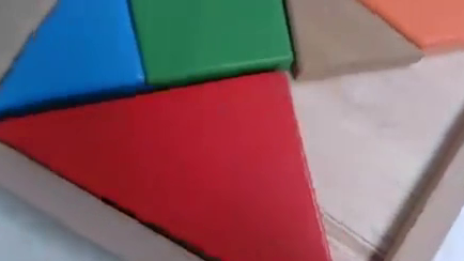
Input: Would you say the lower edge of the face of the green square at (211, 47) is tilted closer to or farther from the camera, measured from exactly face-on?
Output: closer to the camera
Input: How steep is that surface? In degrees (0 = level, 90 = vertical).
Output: 1 deg
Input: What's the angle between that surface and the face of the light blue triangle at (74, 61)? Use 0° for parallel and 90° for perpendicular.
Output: 1 deg
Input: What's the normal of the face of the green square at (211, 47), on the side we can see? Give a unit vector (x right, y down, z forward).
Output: (0.00, -0.30, -0.96)
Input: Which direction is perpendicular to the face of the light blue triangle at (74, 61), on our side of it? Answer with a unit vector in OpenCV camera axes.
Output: (0.01, -0.29, -0.96)
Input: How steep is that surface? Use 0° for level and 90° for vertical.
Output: 2 deg
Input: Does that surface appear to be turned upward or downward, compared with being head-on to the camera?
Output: upward
